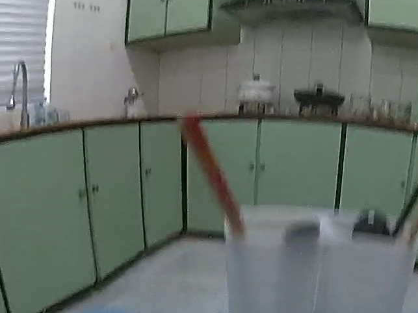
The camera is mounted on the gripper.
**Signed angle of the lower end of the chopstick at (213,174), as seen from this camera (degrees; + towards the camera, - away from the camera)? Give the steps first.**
Ends: lower (242,235); upper (185,114)
Axis, upper to lower (right, down, forward): [0.39, 0.83, 0.41]
Result: -28

